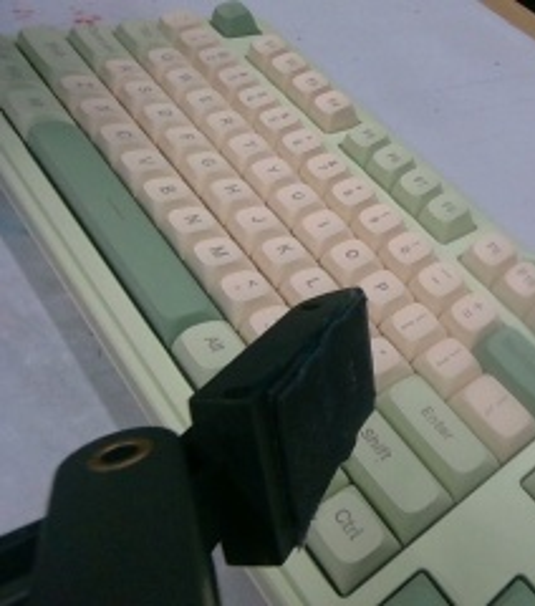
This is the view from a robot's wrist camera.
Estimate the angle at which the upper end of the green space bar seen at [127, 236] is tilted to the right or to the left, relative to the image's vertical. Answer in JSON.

{"direction": "left", "degrees": 35}

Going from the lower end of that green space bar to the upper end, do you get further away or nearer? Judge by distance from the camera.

further away

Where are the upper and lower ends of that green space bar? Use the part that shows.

[45, 122] and [195, 333]

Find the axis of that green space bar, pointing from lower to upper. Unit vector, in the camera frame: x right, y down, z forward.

[-0.47, -0.65, 0.60]

